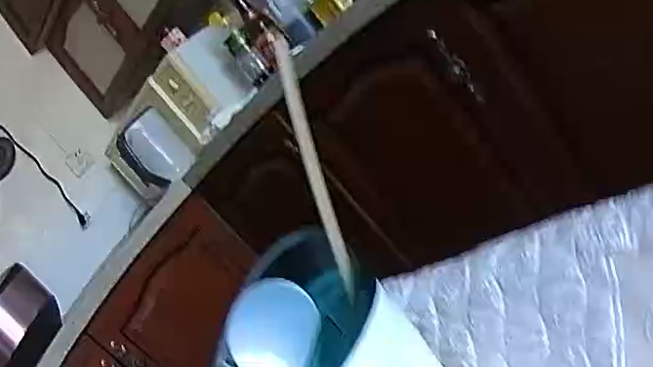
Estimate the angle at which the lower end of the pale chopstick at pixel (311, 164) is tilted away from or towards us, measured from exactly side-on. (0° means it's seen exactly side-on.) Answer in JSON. {"direction": "away", "degrees": 5}
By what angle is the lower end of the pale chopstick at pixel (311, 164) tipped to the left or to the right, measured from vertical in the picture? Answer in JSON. {"direction": "right", "degrees": 16}
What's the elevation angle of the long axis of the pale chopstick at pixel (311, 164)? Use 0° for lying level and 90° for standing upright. 66 degrees
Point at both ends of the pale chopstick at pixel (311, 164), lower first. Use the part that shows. (355, 296) and (277, 31)
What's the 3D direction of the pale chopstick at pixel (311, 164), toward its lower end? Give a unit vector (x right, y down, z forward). x=0.33, y=0.94, z=0.11
